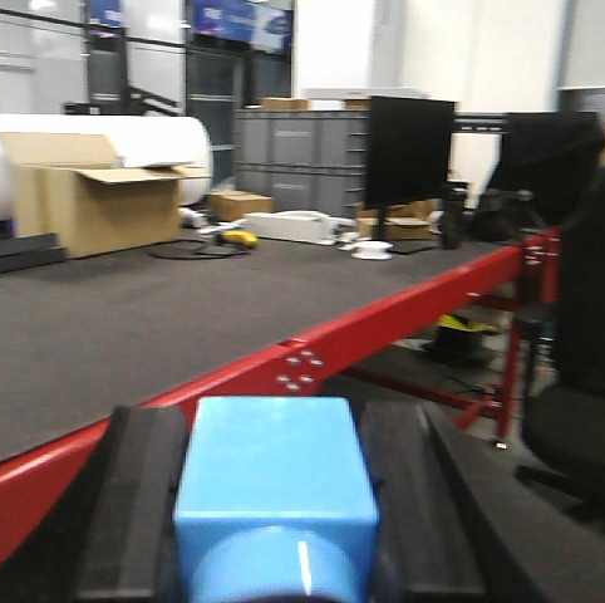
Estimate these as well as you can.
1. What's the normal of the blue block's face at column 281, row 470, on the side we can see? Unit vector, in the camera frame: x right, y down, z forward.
[0.08, -0.94, -0.34]
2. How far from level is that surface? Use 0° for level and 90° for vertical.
5 degrees.
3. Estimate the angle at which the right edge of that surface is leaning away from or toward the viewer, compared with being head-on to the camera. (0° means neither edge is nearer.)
7 degrees away from the viewer.
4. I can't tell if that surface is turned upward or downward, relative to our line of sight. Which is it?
Upward.
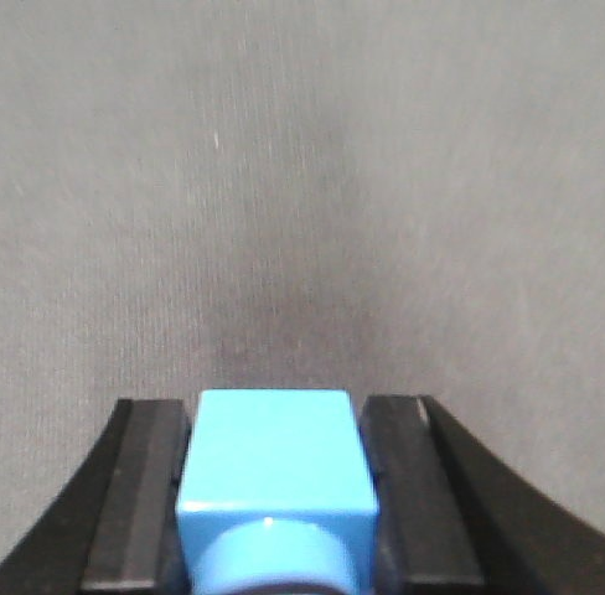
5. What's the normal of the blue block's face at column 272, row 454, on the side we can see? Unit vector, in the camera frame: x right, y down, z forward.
[0.06, -0.87, -0.49]
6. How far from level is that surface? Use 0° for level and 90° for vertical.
47 degrees.
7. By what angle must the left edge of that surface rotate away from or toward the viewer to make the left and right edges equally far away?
Turn it 3 degrees away from the viewer.
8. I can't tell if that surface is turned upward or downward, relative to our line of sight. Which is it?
Upward.
